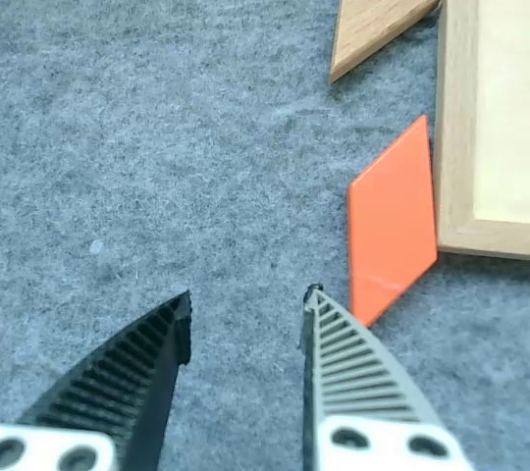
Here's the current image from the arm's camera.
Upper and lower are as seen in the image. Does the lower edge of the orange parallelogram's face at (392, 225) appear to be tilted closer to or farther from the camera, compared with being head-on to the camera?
closer
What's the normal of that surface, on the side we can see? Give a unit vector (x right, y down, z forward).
x=-0.08, y=-0.22, z=-0.97
